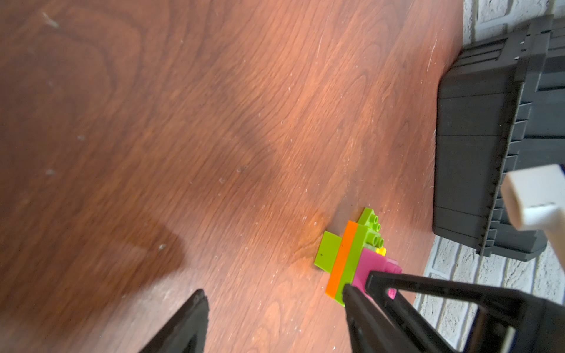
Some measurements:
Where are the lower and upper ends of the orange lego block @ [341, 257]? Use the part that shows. [329, 296] and [353, 221]
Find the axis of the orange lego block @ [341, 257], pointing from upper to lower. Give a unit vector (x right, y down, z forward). x=-0.36, y=0.93, z=-0.11
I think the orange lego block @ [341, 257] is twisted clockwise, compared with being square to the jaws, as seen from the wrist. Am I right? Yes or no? Yes
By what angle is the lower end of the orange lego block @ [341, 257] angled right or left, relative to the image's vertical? Left by 18 degrees
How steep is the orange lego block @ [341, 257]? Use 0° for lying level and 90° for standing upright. 1 degree
